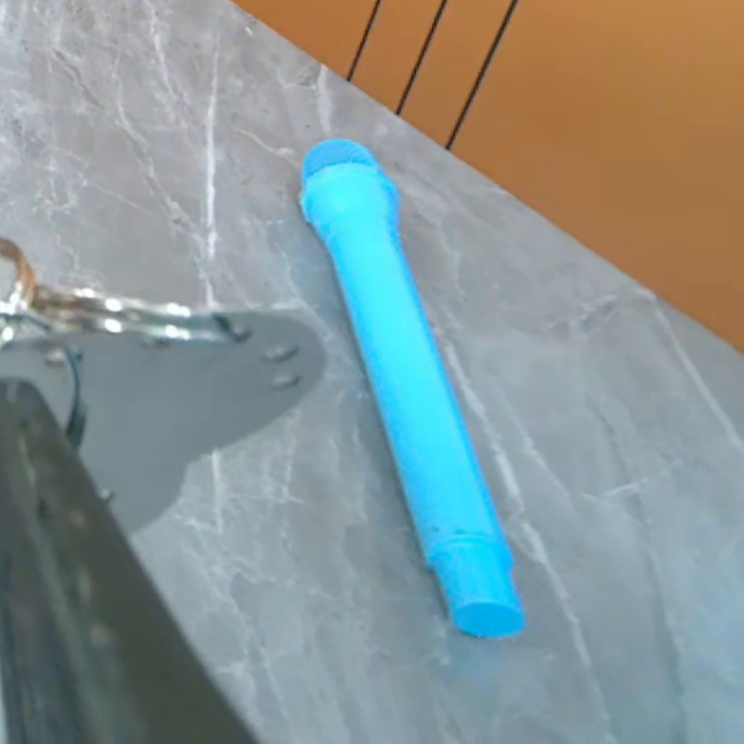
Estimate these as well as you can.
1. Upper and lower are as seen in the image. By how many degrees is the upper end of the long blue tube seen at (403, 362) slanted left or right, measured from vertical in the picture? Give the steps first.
Ends: upper (328, 141); lower (497, 637)
Result: left by 19 degrees
